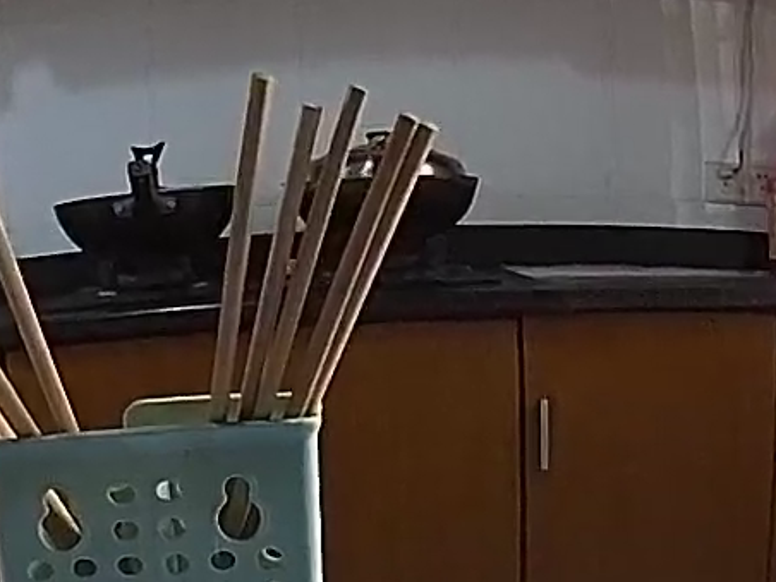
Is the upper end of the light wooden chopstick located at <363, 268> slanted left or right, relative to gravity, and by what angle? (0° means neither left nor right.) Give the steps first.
Ends: upper <427, 122>; lower <301, 416>
Axis, lower to upper (right, down, forward): (0.38, -0.87, -0.32)
Up: (-0.03, -1.00, -0.05)
Result: 25° right.

